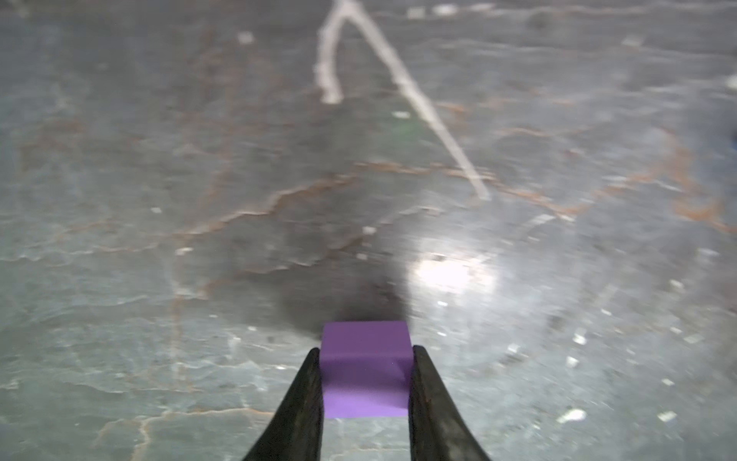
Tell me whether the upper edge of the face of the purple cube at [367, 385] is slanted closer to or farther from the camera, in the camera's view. Closer to the camera.
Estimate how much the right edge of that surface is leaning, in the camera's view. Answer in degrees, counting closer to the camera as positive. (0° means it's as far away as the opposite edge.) 2
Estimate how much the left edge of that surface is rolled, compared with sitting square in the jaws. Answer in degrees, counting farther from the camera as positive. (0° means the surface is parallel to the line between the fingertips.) 2
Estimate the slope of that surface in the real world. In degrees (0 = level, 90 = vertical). 5°.
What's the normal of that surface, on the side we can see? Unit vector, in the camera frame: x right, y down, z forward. [-0.02, 0.38, -0.93]
